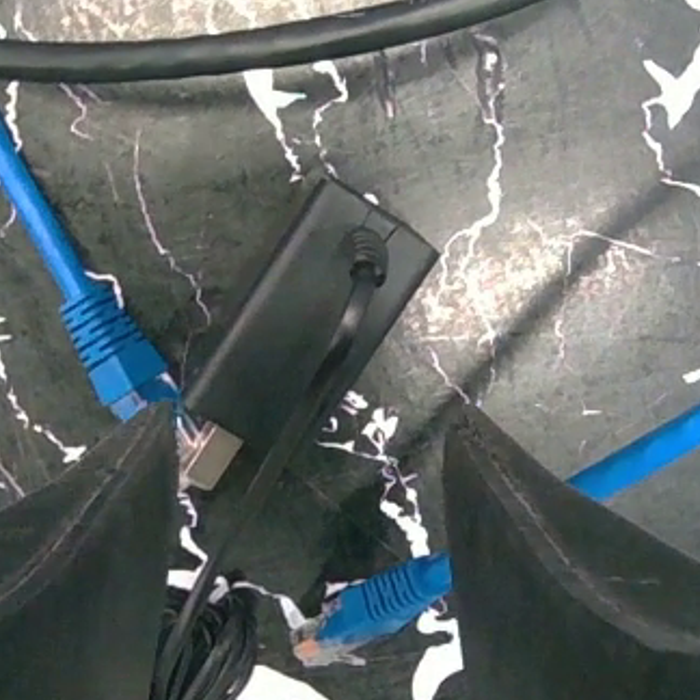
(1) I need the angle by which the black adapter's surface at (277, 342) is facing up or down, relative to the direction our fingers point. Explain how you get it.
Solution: Normal (right, down, forward): (0.05, 0.25, -0.97)
Fingers: (-0.03, -0.79, 0.61)
Result: 38 deg up.
